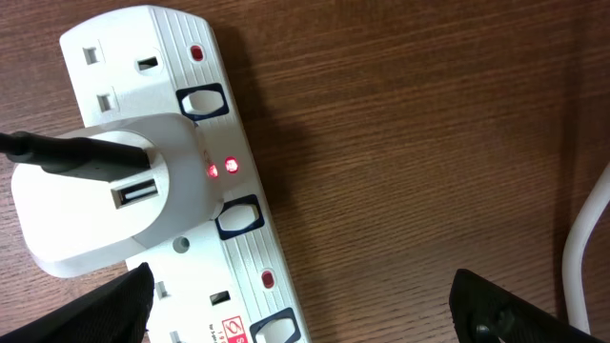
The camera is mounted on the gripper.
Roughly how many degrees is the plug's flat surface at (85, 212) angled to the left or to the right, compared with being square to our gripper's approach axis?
right by 2 degrees
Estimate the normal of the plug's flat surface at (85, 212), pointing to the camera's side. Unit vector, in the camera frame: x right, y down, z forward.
x=0.03, y=-0.05, z=-1.00
